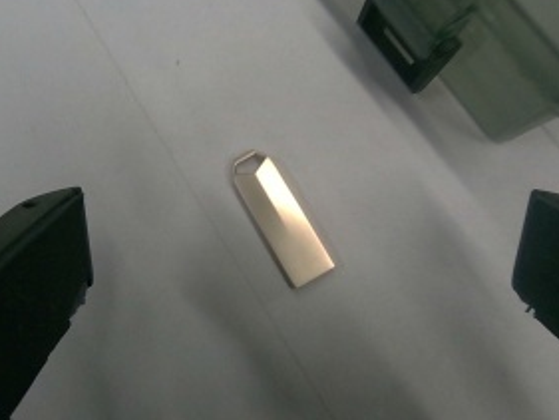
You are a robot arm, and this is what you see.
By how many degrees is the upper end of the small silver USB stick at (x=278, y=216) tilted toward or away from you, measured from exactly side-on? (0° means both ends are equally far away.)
5 deg away.
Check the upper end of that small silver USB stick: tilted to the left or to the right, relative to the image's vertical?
Left.
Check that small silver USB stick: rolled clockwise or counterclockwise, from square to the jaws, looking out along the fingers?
CCW.
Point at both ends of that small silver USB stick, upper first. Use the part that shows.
(x=243, y=155) and (x=314, y=279)
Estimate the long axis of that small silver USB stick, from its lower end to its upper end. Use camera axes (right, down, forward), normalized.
(-0.50, -0.86, 0.10)
